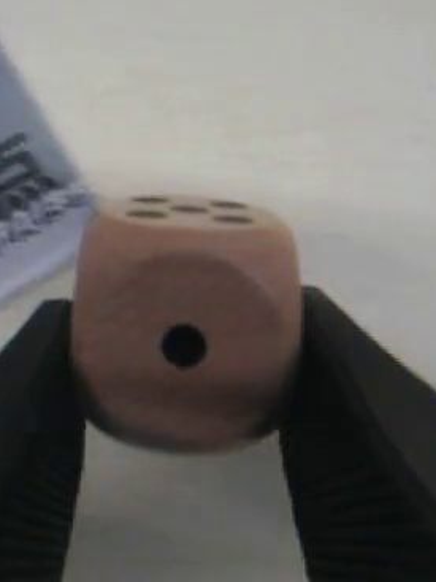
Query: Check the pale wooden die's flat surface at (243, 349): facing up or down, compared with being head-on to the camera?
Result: Down.
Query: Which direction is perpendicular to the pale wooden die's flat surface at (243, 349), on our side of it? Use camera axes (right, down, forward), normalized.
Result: [0.04, 0.21, -0.98]
